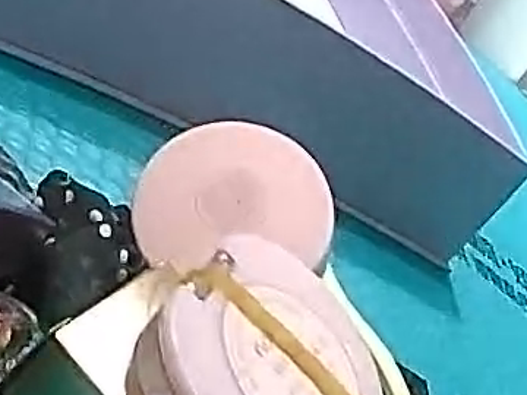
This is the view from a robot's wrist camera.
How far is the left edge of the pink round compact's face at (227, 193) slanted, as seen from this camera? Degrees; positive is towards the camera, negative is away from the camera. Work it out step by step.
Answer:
Normal (right, down, forward): [-0.01, -0.55, -0.84]
Result: -3
